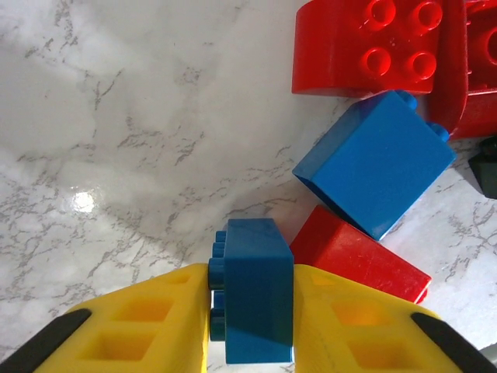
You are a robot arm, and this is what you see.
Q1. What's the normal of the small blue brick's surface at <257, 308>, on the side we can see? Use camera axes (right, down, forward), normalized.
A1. (-0.02, 0.11, -0.99)

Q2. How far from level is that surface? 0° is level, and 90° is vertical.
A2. 4 degrees

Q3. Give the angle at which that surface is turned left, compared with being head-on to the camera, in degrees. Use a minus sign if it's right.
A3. 0

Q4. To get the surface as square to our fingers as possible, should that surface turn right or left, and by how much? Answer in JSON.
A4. {"turn": "right", "degrees": 1}

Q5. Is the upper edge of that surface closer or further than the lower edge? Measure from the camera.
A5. closer

